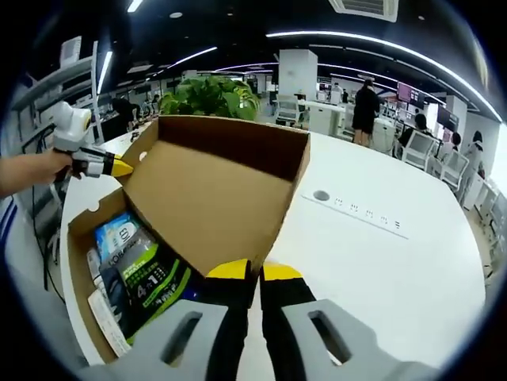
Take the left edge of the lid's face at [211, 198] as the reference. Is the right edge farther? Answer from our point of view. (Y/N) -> N
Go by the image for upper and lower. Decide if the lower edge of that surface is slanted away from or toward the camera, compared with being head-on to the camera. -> toward
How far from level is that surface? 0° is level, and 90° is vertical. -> 28°
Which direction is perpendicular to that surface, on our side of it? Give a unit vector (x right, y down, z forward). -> [-0.22, -0.48, -0.85]
